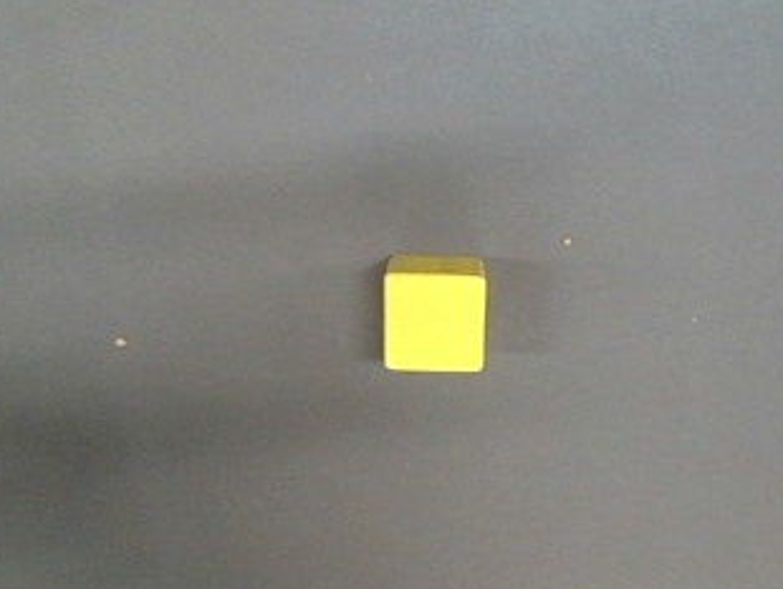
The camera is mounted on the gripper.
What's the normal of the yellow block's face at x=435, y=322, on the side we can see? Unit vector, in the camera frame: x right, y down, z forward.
(-0.09, 0.20, -0.98)
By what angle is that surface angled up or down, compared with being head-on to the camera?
13 degrees down
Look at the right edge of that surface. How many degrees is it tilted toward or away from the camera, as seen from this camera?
3 degrees toward
